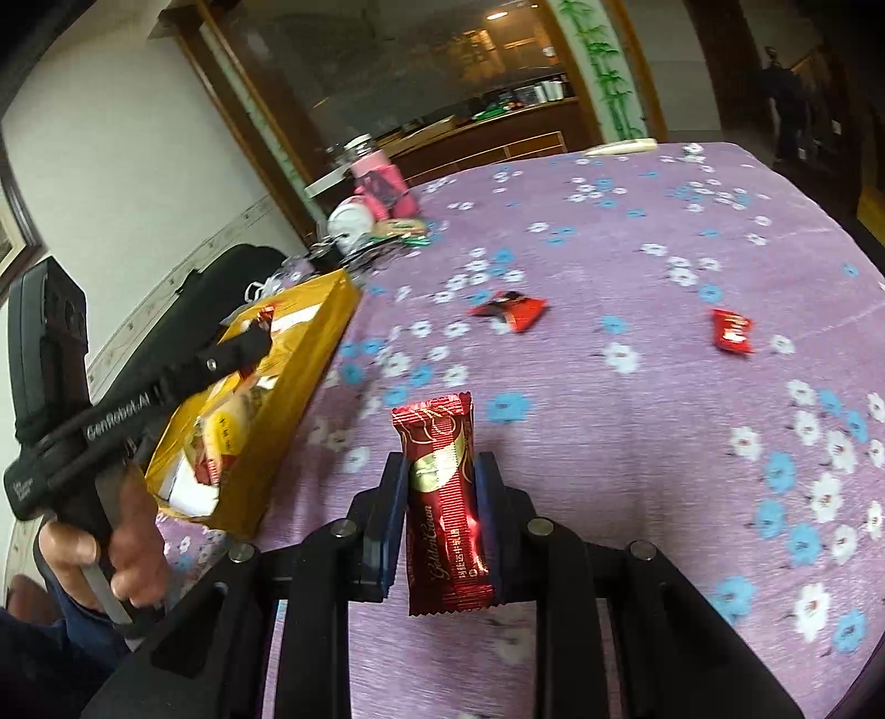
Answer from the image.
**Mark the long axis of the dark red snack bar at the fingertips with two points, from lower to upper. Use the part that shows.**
(450, 614) and (435, 394)

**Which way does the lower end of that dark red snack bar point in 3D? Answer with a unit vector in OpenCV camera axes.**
x=0.07, y=0.81, z=-0.58

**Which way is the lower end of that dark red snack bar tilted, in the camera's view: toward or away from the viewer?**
Toward

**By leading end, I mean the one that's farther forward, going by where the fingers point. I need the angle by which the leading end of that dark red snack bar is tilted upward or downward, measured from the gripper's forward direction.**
Up by 41 degrees

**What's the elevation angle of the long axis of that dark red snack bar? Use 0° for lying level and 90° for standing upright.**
13 degrees

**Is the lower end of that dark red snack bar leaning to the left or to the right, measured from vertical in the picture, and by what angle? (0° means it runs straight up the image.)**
Right by 4 degrees

